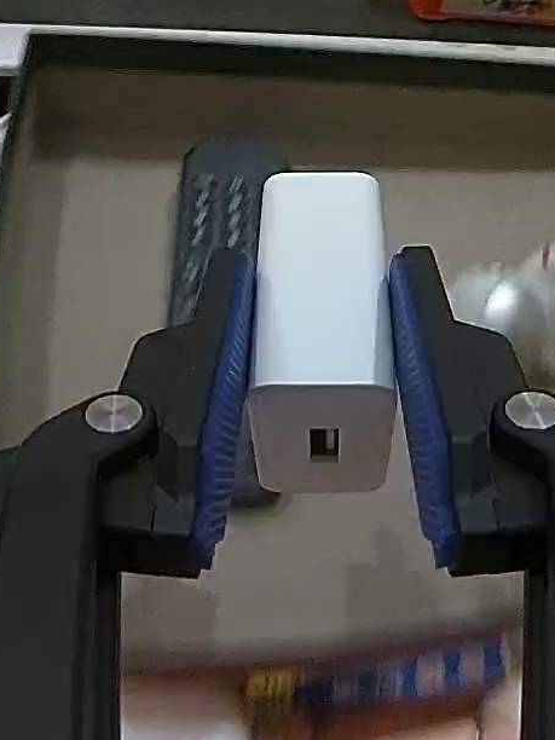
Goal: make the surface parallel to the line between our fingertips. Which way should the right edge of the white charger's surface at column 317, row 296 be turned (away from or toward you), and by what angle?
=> Turn it toward me by 1 degree
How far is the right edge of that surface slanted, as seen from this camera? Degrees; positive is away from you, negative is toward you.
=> 2
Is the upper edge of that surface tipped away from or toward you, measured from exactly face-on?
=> Away from me
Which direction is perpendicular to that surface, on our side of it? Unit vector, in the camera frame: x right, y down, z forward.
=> [-0.01, -0.58, -0.82]
